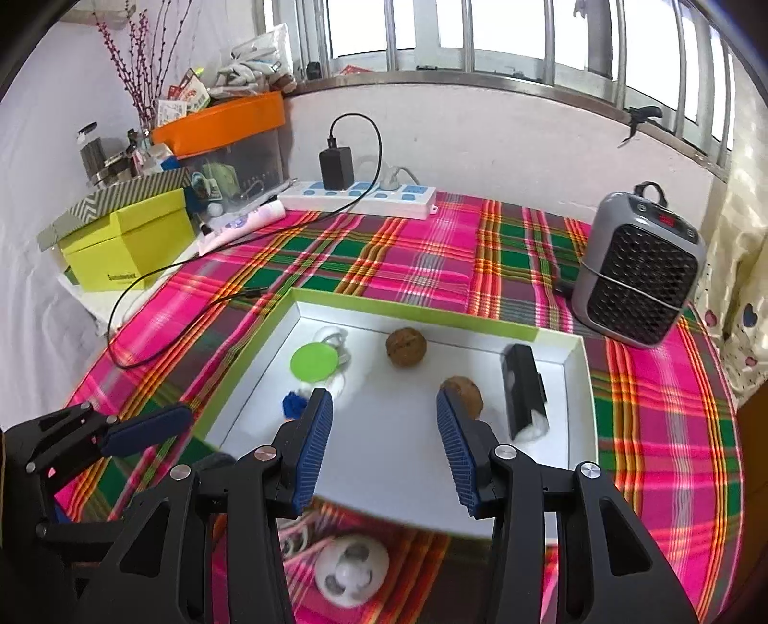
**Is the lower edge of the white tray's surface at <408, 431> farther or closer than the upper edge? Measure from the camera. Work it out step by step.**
Normal (right, down, forward): x=-0.06, y=-0.71, z=-0.70
Result: Closer.

